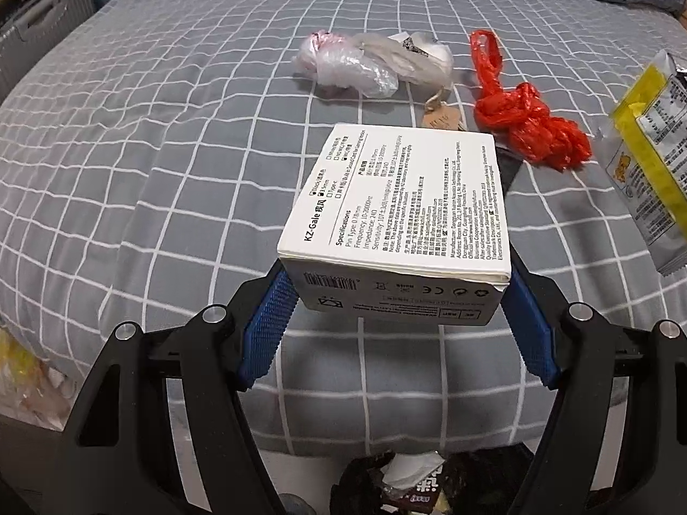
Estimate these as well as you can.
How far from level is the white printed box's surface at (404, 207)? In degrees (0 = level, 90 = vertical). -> 8°.
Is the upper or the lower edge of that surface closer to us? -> Lower.
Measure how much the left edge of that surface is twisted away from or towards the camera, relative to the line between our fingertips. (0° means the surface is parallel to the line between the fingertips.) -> 1° away.
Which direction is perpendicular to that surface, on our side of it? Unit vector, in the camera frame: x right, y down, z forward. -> x=-0.13, y=-0.55, z=-0.82
